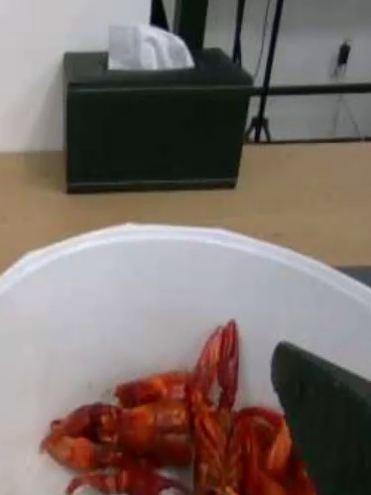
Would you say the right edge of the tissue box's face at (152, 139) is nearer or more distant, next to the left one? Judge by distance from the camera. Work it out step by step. Normal (right, down, forward): (0.24, 0.47, -0.85)
Result: More distant.
